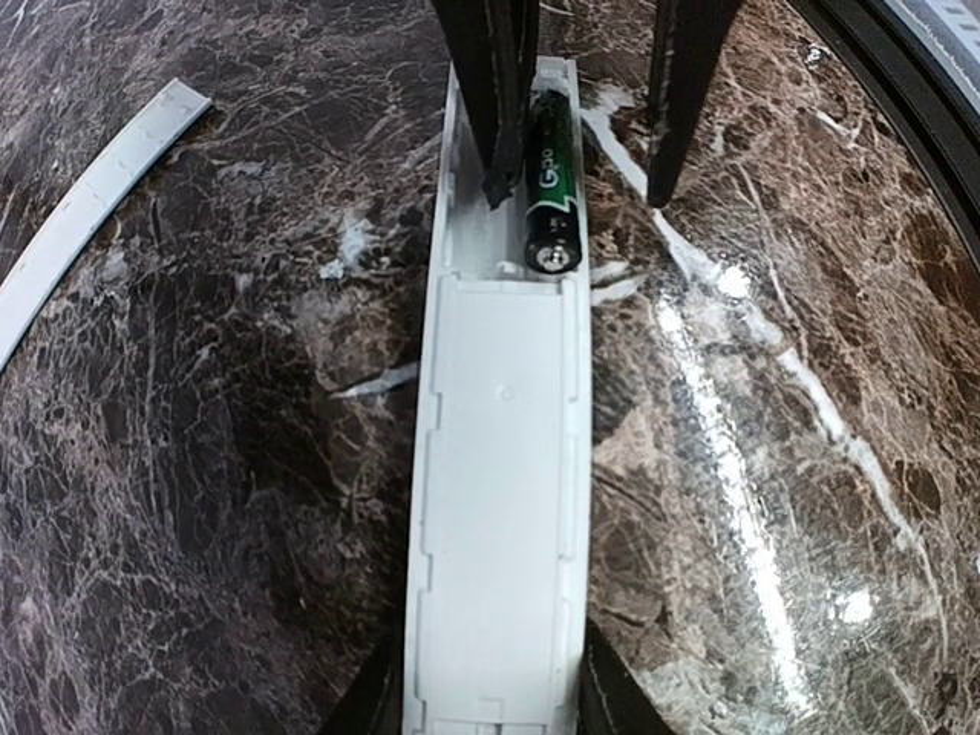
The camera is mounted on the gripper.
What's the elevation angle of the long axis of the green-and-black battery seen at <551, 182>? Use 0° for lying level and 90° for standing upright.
5 degrees
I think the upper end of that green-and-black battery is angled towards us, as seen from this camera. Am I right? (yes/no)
no
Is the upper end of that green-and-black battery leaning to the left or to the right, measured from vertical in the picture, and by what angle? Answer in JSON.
{"direction": "left", "degrees": 1}
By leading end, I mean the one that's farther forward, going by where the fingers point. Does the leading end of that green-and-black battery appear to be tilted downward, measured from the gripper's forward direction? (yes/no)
no
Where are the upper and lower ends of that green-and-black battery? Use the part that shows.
<549, 91> and <552, 273>
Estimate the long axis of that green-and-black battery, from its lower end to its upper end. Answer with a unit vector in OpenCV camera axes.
x=0.05, y=-0.94, z=0.34
